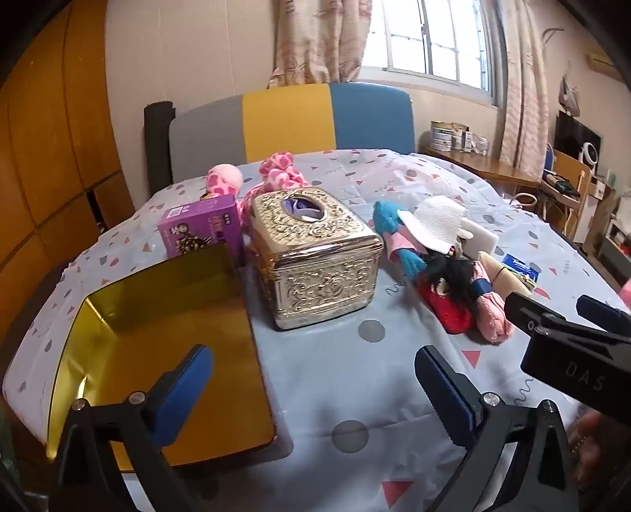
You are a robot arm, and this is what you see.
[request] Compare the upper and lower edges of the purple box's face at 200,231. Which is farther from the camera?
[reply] The lower edge
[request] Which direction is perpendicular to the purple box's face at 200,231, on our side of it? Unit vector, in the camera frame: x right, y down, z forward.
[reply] (0.30, 0.48, -0.82)
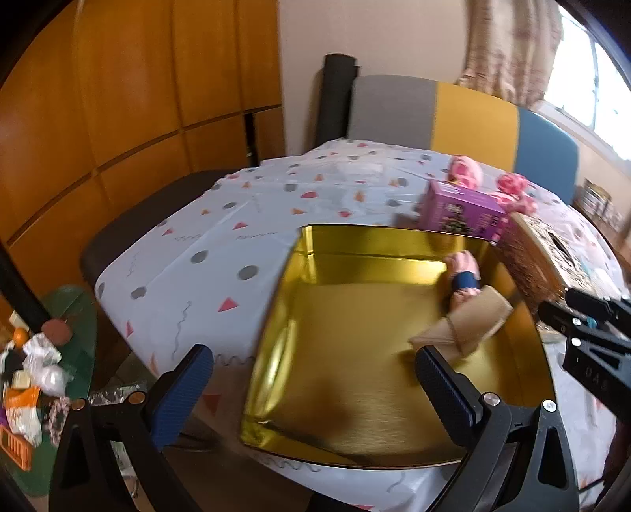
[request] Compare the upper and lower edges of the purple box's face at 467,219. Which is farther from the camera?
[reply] The lower edge
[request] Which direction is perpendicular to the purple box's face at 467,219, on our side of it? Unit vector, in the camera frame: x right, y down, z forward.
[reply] (-0.23, 0.57, -0.79)
